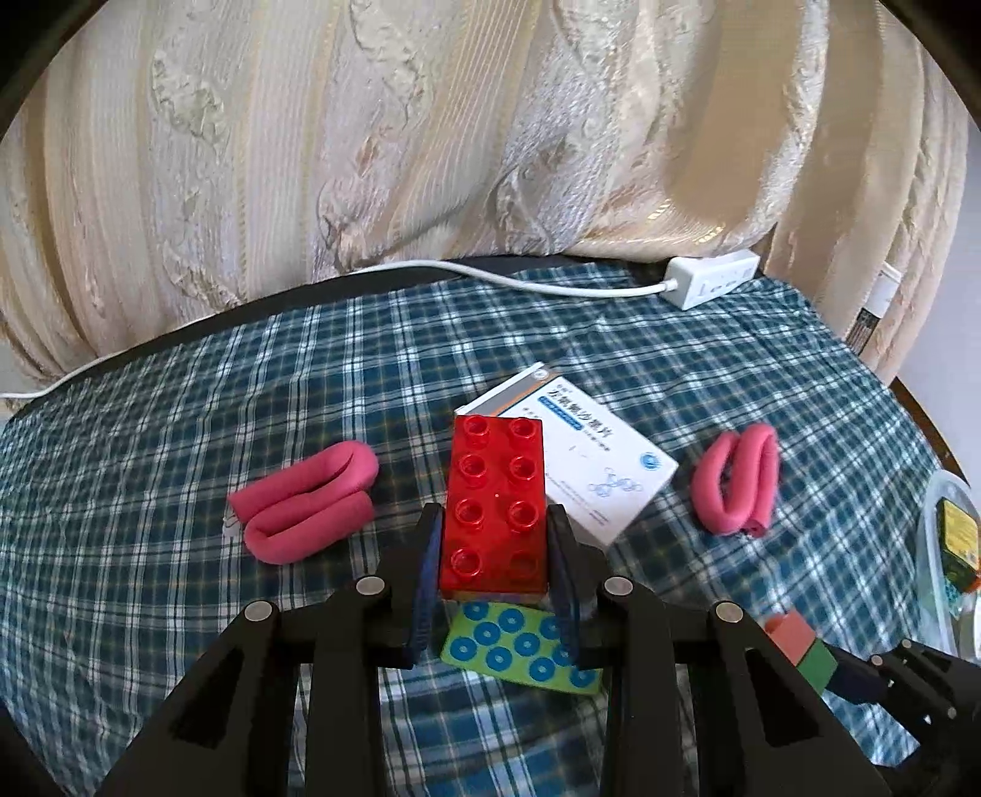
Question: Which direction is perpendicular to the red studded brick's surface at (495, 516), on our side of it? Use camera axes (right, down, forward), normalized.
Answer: (0.05, -0.61, -0.79)

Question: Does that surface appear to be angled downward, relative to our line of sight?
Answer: No

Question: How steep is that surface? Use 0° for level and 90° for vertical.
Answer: 8 degrees

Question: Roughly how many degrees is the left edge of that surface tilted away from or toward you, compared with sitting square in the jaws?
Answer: 2 degrees toward

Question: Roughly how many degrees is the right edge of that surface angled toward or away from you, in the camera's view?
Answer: 4 degrees away

